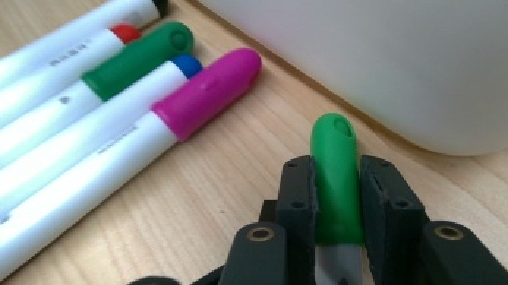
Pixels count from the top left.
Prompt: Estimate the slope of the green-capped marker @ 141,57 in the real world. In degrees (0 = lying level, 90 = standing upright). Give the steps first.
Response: Ends: right 188,27; left 91,89
Axis, left to right (right, down, forward): (0.73, -0.64, 0.25)
Up: (-0.16, -0.49, -0.86)
Result: 1°

